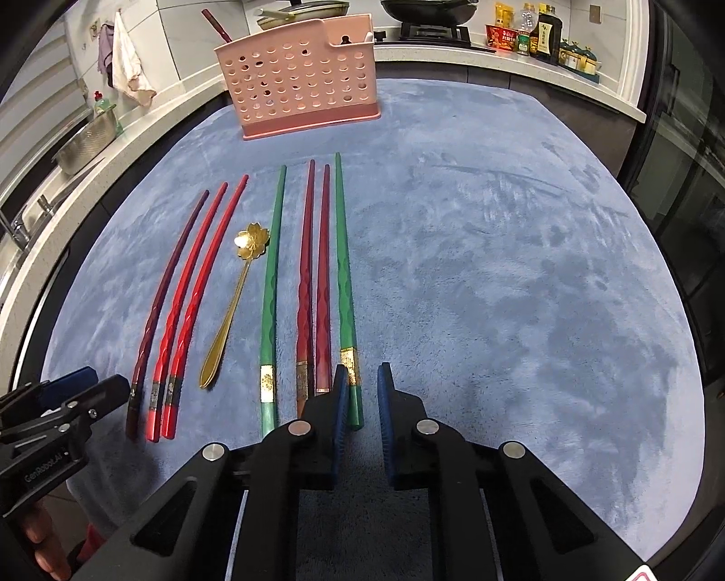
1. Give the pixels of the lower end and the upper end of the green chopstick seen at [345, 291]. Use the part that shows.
[357, 429] and [337, 152]
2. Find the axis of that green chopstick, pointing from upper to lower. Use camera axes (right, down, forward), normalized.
x=0.09, y=0.81, z=-0.57
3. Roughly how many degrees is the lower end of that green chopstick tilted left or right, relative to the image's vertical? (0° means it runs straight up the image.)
4° right
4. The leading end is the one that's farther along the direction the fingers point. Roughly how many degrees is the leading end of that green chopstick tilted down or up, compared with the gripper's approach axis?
43° up
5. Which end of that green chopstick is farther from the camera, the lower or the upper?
upper
